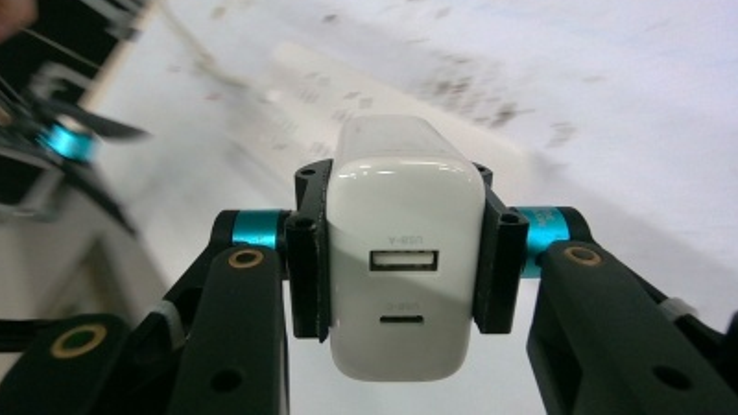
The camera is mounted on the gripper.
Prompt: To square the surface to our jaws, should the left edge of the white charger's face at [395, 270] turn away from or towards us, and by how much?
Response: 0 deg.

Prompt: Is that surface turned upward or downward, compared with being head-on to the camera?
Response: Down.

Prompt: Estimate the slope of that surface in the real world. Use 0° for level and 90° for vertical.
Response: 48 deg.

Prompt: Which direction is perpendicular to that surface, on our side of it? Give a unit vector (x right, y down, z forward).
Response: (0.04, 0.34, -0.94)

